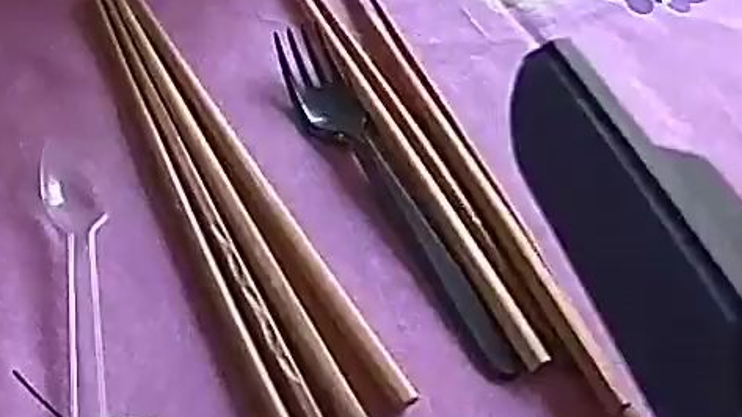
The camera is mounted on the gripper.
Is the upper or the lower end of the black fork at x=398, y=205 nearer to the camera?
The lower end.
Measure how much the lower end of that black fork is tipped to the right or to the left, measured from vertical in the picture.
To the right by 34°.
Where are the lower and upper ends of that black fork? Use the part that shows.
x=513, y=377 and x=280, y=30
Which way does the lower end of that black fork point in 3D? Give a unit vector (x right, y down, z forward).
x=0.49, y=0.76, z=-0.43
